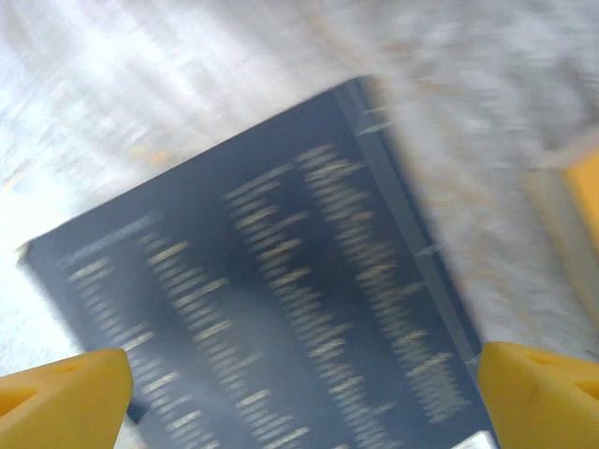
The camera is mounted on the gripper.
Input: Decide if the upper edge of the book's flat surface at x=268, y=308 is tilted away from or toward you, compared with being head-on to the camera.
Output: toward
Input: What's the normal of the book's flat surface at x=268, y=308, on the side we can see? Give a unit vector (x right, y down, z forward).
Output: (0.04, 0.14, -0.99)
